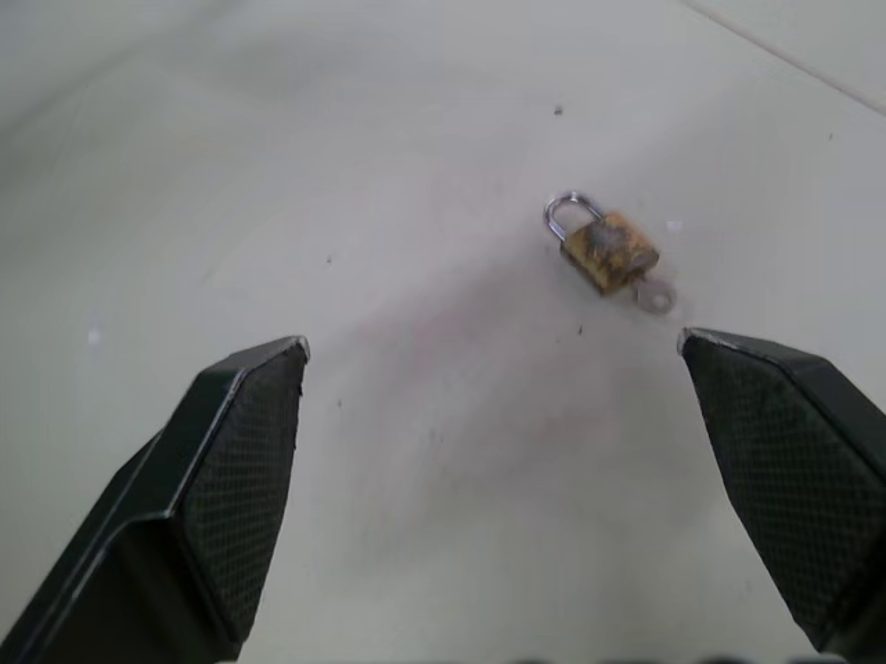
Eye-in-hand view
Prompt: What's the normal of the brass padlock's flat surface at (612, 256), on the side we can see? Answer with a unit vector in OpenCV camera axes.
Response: [-0.17, -0.34, -0.93]

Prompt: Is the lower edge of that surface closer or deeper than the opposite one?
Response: Closer

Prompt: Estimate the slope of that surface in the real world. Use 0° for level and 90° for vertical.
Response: 13 degrees

